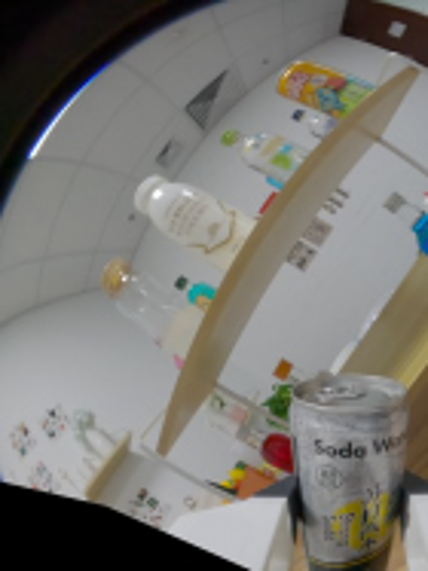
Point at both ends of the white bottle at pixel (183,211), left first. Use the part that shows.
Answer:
(138,189) and (230,237)
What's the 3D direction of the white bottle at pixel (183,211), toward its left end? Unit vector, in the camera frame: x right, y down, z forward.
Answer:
x=-0.78, y=-0.49, z=0.39
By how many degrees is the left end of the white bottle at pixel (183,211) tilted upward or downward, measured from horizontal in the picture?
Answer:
28° up
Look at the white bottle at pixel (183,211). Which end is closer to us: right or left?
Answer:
right
